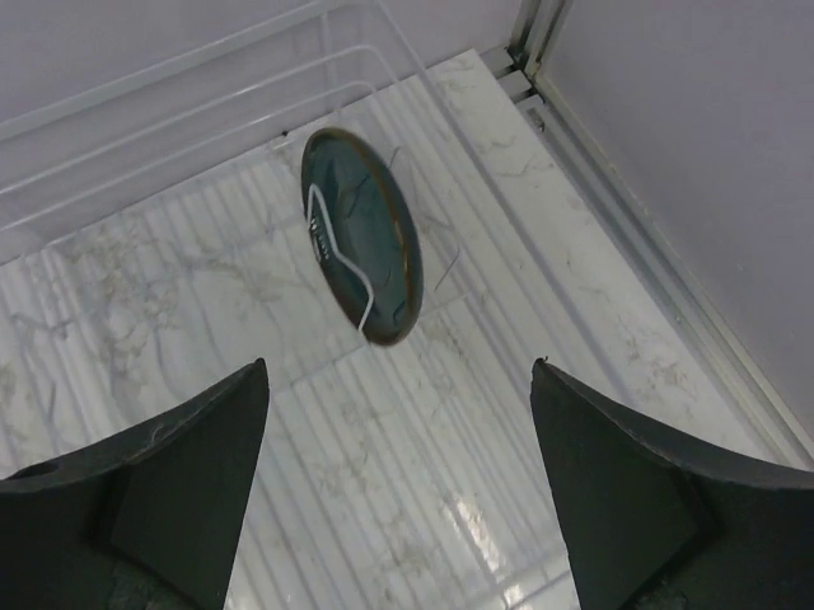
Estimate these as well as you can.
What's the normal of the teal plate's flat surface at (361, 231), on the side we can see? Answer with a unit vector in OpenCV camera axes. x=-0.82, y=0.33, z=-0.47
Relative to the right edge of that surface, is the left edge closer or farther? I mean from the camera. Farther
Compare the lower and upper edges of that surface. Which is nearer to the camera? The upper edge
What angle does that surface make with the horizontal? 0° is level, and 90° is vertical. 71 degrees
